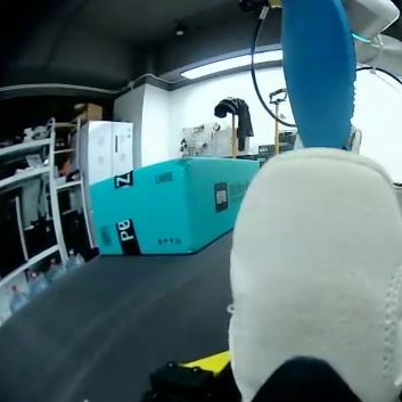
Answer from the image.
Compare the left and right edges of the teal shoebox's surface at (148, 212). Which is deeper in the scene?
the left edge
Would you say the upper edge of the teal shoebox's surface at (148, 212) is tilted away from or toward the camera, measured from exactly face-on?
toward the camera
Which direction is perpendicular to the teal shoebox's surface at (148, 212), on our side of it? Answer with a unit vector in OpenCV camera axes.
[-0.49, 0.15, -0.86]
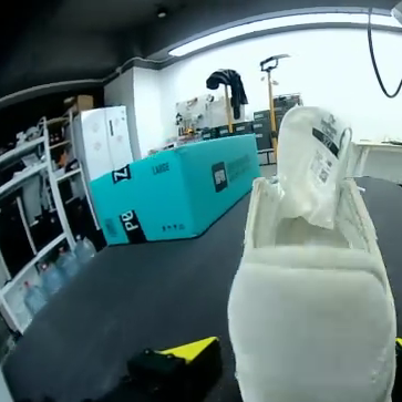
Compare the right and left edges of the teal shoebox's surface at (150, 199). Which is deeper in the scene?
the left edge
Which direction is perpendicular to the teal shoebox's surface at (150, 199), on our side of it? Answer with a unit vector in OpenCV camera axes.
[-0.47, 0.32, -0.82]
